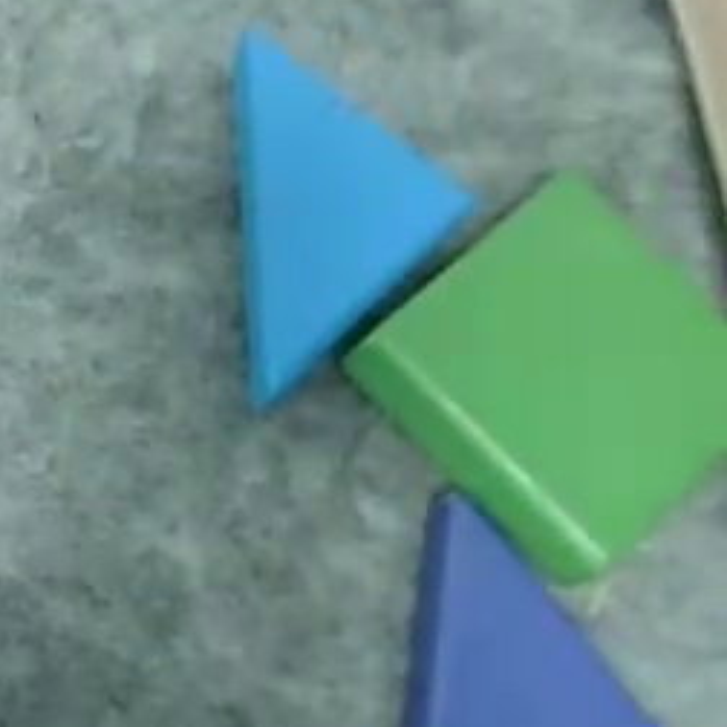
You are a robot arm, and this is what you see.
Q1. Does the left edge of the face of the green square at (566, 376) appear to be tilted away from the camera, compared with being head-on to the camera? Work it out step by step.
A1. Normal (right, down, forward): [0.37, -0.40, -0.83]
Result: No

